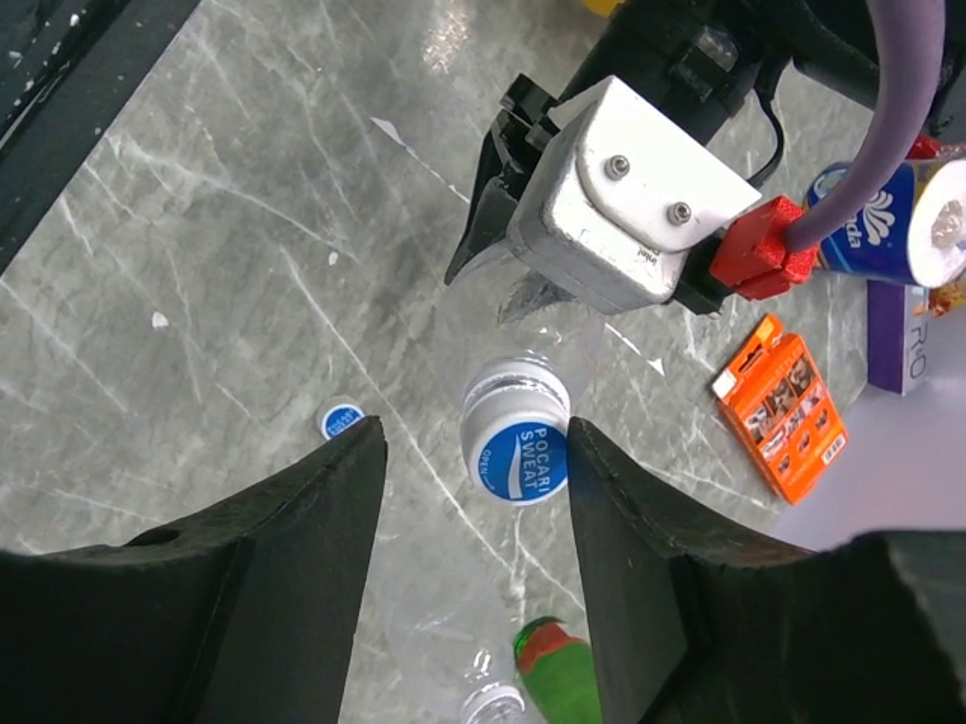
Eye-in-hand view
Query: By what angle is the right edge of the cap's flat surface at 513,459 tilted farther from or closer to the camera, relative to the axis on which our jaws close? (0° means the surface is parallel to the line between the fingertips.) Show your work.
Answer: Normal (right, down, forward): [0.07, 0.37, -0.93]
Line between the fingertips: [1.00, 0.00, -0.03]
Result: Farther by 6°
